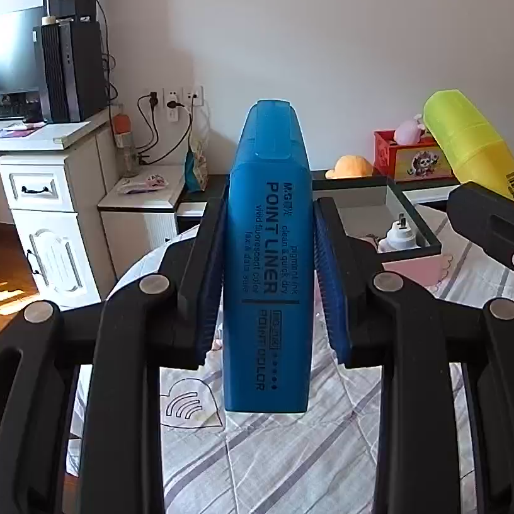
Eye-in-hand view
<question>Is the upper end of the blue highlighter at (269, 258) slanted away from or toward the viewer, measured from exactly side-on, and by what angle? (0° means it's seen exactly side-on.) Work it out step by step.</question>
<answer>Ends: upper (275, 99); lower (263, 413)
Axis, lower to upper (right, down, forward): x=0.05, y=-0.99, z=0.16
Result: 11 degrees away from the viewer.</answer>
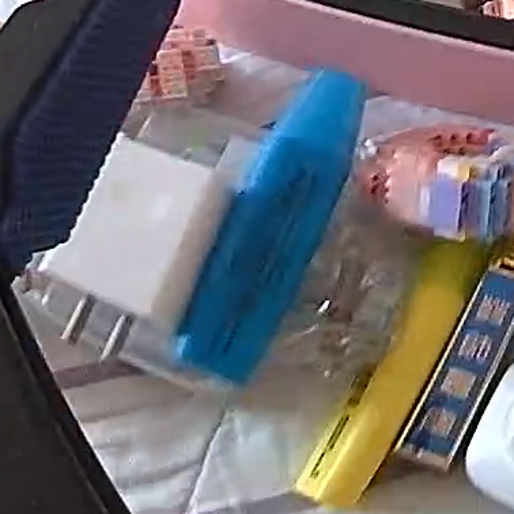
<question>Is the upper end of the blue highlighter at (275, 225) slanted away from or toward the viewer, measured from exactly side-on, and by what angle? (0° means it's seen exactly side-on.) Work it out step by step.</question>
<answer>Ends: upper (345, 73); lower (206, 374)
Axis, lower to upper (right, down, forward): x=0.41, y=-0.90, z=0.17
Result: 13 degrees away from the viewer.</answer>
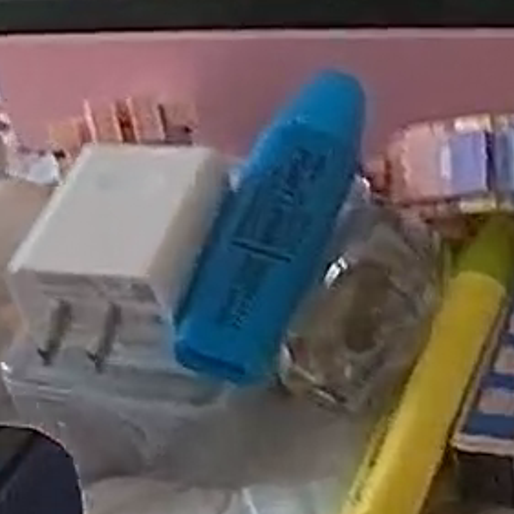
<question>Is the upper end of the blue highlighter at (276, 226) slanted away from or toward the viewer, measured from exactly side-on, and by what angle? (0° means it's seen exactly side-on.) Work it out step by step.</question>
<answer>Ends: upper (345, 72); lower (210, 381)
Axis, lower to upper (right, down, forward): x=0.31, y=-0.69, z=0.65
Result: 44 degrees away from the viewer.</answer>
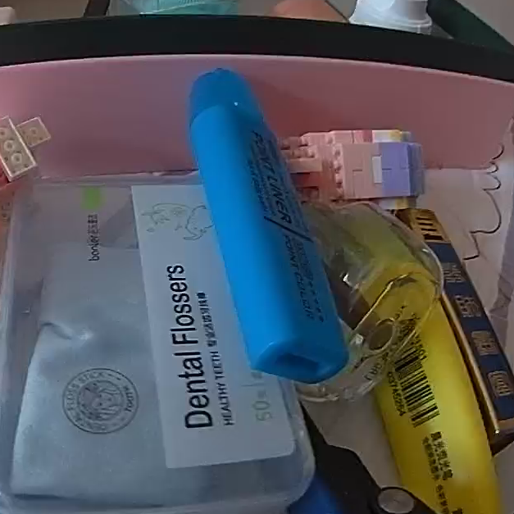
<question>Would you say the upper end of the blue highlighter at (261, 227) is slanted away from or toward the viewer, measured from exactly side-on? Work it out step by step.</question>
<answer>Ends: upper (207, 72); lower (305, 385)
Axis, lower to upper (right, down, forward): x=-0.22, y=-0.77, z=0.60
Result: Away from the viewer.</answer>
